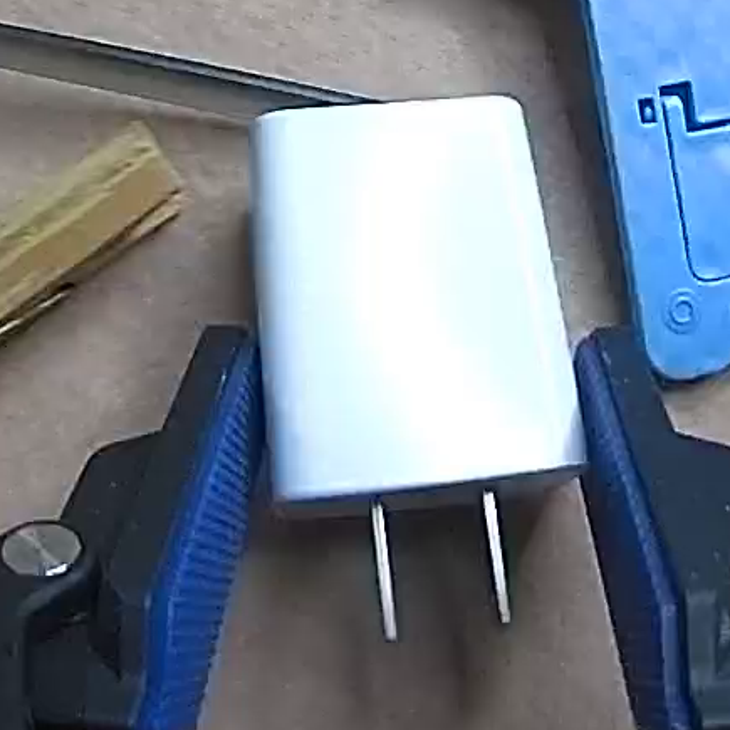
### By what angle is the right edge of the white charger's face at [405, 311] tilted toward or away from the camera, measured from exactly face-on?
Away from the camera by 3 degrees.

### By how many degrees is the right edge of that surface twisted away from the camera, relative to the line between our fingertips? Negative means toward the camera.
3

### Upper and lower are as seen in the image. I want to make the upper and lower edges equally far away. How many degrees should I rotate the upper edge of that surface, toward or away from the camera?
Turn it toward the camera by 15 degrees.

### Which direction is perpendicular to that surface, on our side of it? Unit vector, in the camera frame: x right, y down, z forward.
[0.02, -0.21, -0.98]

